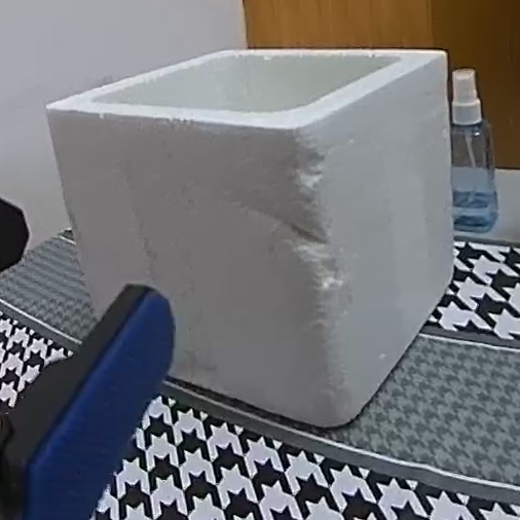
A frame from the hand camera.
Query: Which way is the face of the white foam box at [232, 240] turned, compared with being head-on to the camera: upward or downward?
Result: downward
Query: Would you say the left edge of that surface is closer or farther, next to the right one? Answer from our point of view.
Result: farther
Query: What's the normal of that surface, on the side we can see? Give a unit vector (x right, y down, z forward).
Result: [-0.55, 0.45, -0.70]
